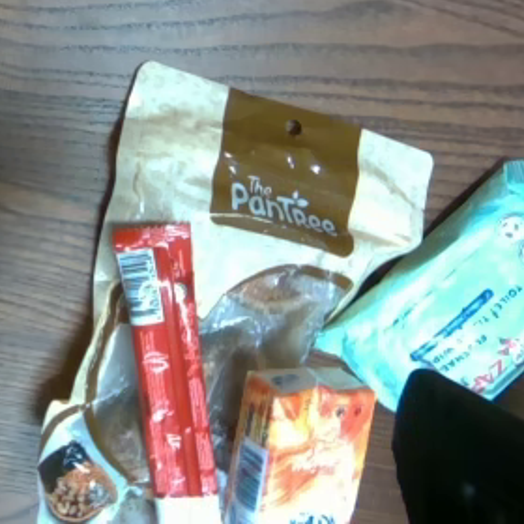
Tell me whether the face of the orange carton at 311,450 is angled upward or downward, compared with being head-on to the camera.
Downward.
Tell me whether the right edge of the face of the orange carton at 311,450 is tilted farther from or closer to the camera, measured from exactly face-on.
Farther from the camera.
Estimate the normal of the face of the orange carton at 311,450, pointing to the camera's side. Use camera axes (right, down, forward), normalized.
(0.48, 0.27, -0.84)
